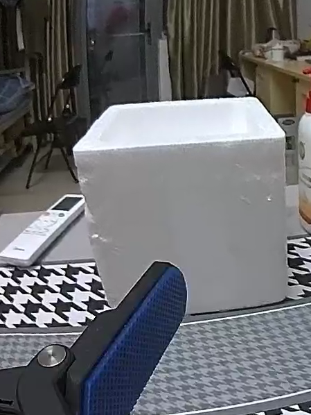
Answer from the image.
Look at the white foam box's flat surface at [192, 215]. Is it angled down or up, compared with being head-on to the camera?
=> Down.
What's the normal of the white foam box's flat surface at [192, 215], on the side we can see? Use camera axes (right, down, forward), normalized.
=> (-0.07, 0.41, -0.91)
